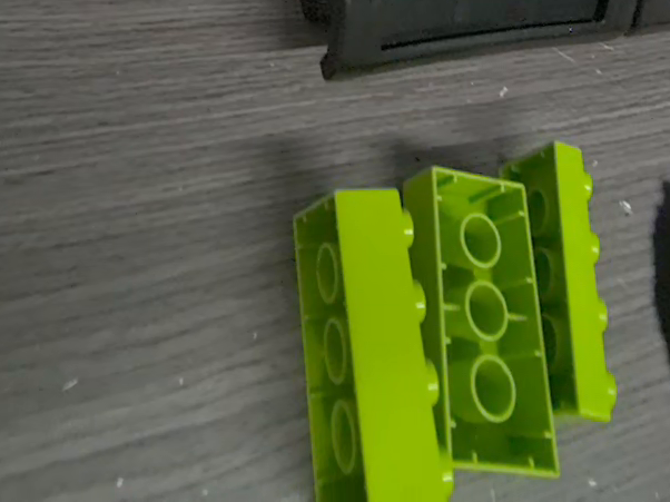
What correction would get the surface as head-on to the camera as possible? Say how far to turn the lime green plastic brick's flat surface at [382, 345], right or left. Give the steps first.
Normal (right, down, forward): (0.38, -0.18, -0.91)
Result: turn it left by 25 degrees
